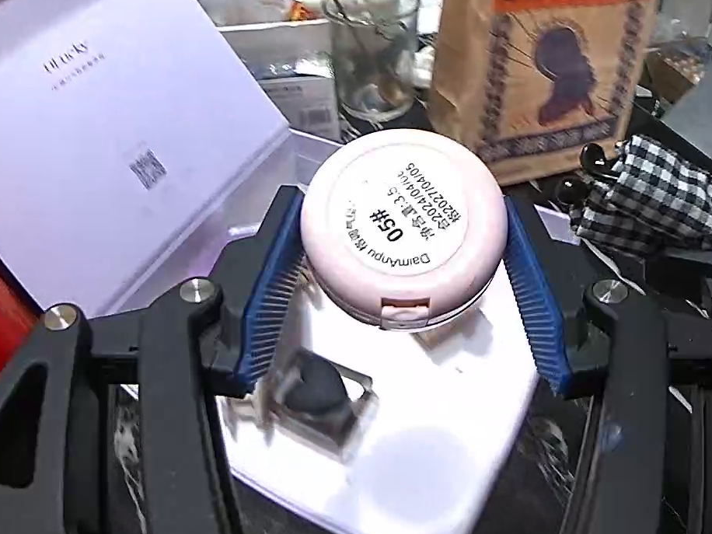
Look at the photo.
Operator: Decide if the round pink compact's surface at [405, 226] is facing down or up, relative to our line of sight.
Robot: up
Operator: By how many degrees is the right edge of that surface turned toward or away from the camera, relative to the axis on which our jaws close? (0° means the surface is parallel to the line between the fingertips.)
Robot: 1° away
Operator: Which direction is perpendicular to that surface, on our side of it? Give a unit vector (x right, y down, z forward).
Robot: [-0.04, -0.31, -0.95]
